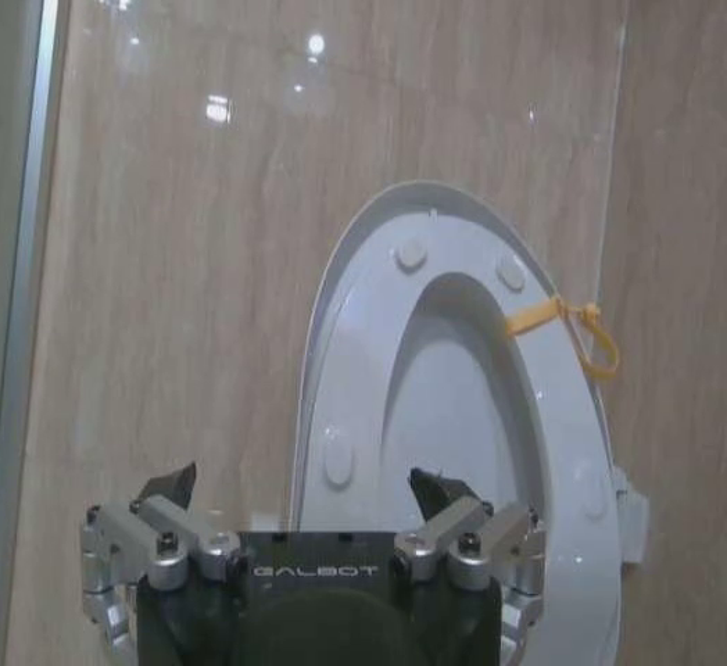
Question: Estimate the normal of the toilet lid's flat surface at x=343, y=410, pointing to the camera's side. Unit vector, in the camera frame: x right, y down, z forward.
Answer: [0.30, -0.34, -0.89]

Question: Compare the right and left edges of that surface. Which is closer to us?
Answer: Left

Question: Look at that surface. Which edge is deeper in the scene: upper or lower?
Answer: Upper

